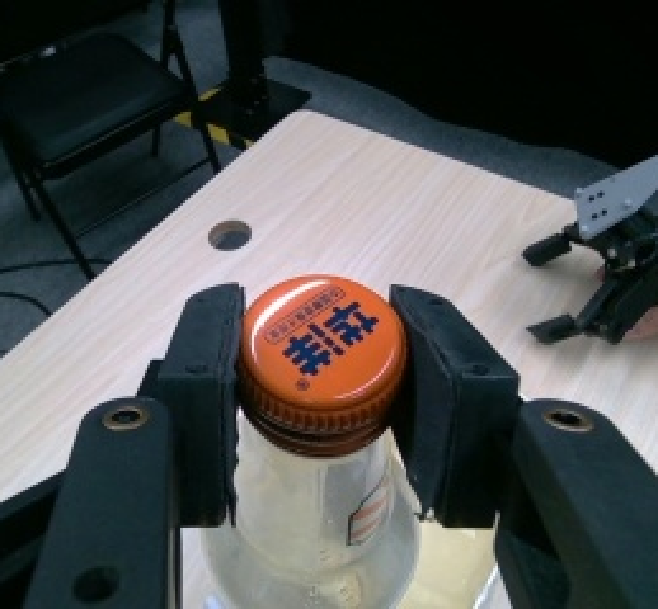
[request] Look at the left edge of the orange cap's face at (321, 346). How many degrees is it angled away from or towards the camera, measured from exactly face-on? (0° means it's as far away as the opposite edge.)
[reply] 3° towards the camera.
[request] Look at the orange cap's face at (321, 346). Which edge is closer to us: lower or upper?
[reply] The lower edge.
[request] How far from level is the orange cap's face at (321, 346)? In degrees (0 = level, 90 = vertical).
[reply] 7°.
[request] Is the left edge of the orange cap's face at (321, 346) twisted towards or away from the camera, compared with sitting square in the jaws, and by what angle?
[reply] 1° away from the camera.
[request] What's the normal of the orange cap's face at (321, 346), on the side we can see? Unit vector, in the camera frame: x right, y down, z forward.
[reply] (0.06, -0.67, -0.74)
